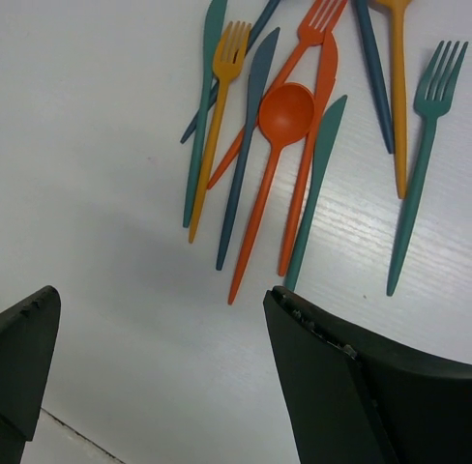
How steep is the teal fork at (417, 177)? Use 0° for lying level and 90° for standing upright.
1°.

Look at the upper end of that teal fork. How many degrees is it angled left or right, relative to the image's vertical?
13° right.

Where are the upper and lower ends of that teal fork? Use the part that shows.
(449, 41) and (390, 295)

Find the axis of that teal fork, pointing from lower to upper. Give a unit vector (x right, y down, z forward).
x=0.17, y=-0.98, z=-0.09

